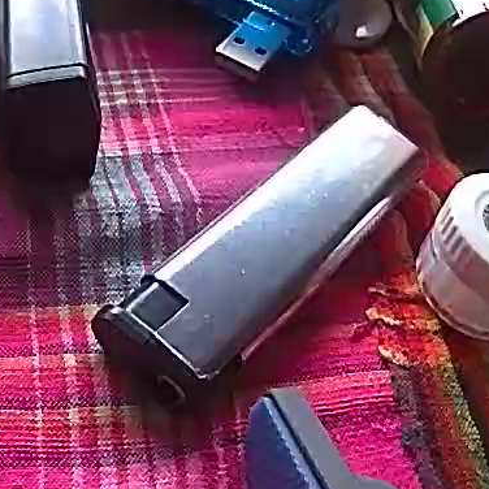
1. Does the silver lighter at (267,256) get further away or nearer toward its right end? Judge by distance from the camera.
further away
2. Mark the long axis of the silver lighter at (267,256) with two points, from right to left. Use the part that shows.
(399,128) and (130,380)
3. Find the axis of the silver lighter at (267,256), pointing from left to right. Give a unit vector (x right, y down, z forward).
x=0.61, y=-0.54, z=0.58
